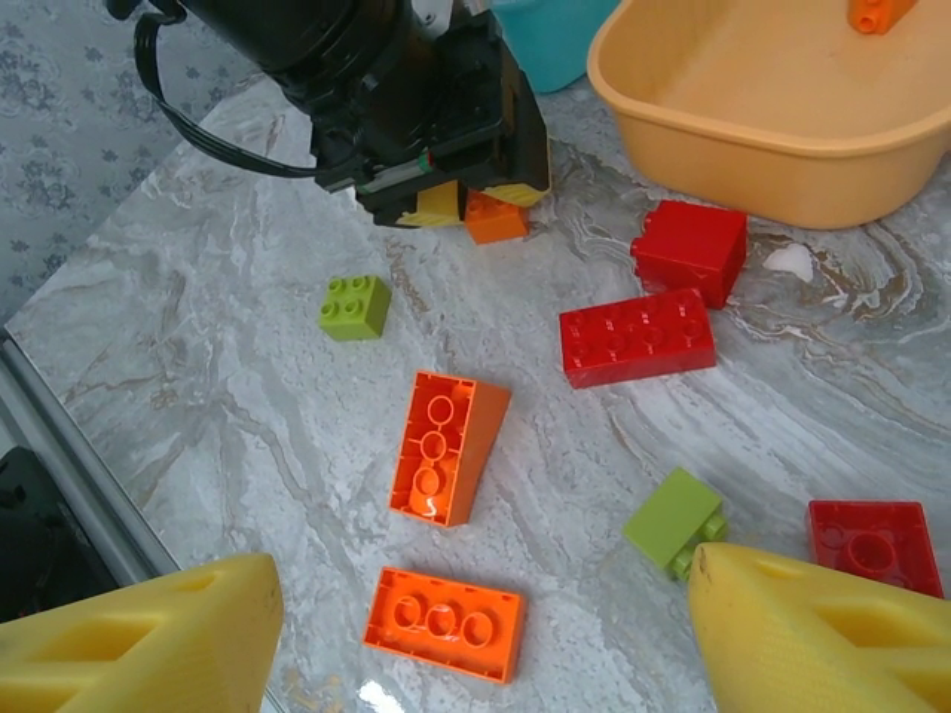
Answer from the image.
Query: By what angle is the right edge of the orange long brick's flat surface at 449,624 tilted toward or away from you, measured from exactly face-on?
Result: toward me by 24°
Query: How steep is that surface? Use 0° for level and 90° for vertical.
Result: 2°
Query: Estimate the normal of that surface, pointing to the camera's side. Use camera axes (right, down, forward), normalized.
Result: x=-0.37, y=-0.43, z=-0.83
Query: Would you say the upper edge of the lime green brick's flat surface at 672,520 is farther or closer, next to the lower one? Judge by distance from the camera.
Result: farther
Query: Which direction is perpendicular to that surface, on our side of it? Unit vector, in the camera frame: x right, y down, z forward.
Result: x=-0.37, y=-0.47, z=-0.80
